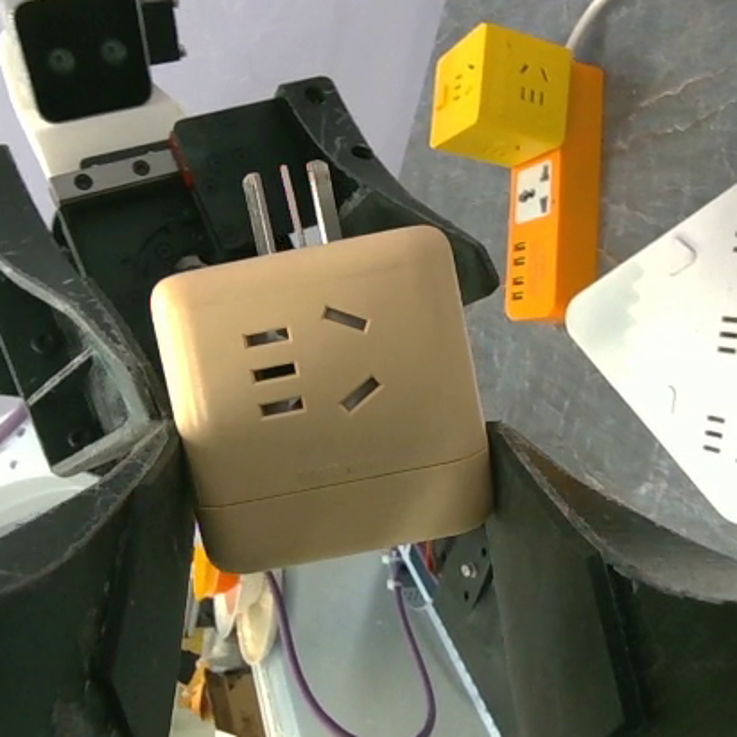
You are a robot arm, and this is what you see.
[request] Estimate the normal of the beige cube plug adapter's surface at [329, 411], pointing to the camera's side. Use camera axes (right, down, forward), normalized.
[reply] (0.02, 0.11, -0.99)
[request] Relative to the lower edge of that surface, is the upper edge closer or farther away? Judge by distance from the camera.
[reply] Closer
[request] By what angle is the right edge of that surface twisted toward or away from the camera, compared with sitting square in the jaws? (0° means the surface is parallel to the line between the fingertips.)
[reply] 0 degrees
